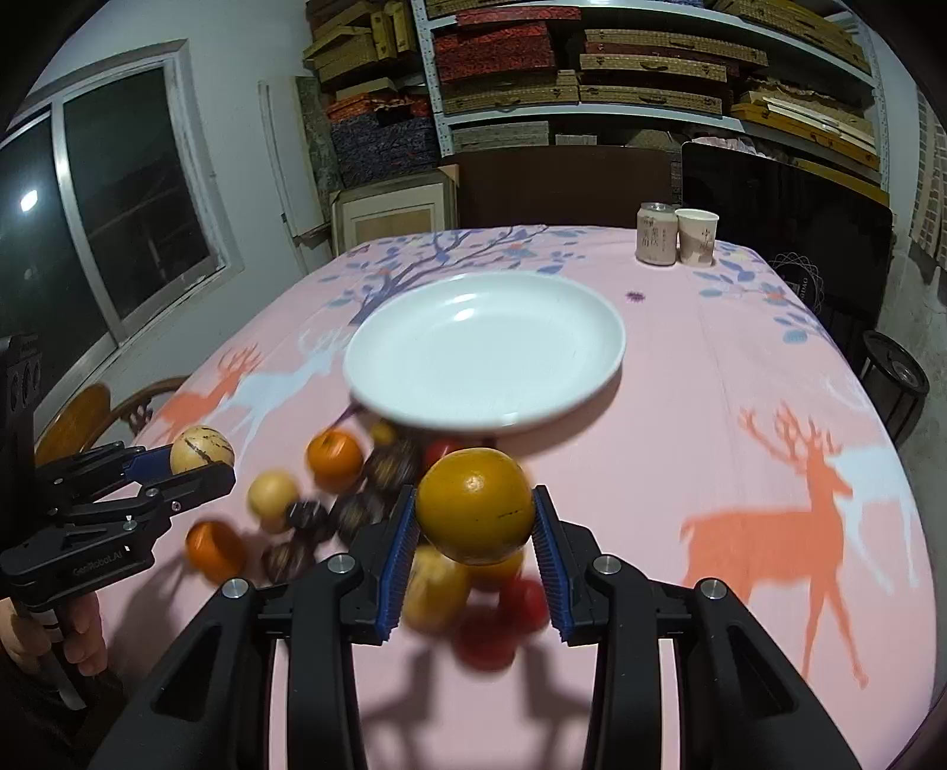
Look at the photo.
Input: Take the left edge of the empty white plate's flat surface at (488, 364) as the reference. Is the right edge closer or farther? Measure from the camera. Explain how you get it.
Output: Normal (right, down, forward): [-0.14, -0.76, -0.63]
Result: Closer.
